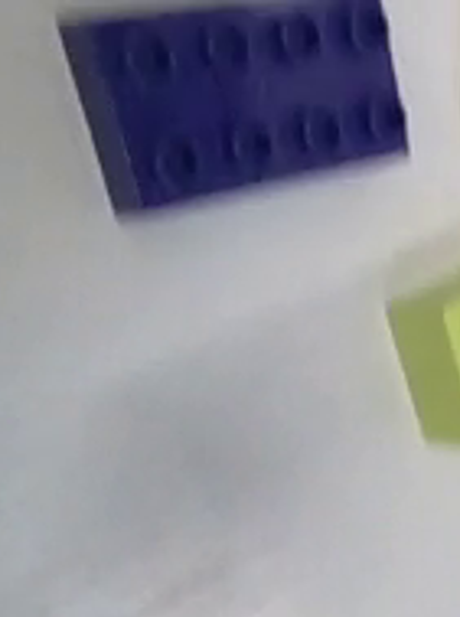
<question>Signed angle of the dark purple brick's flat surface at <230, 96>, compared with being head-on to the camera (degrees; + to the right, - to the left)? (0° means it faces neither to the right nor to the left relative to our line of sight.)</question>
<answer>32</answer>
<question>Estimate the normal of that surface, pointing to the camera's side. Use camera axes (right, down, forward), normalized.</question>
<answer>[0.52, 0.00, -0.85]</answer>
